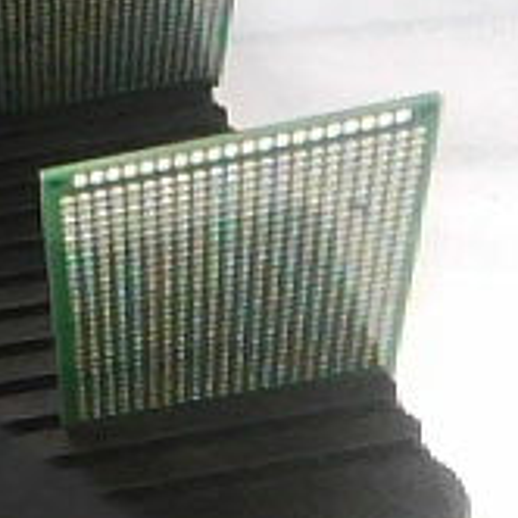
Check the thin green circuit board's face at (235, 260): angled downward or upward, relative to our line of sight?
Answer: Down.
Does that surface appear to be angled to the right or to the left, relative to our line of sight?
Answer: Right.
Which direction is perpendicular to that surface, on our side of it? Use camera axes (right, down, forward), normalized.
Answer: (0.36, 0.75, -0.55)
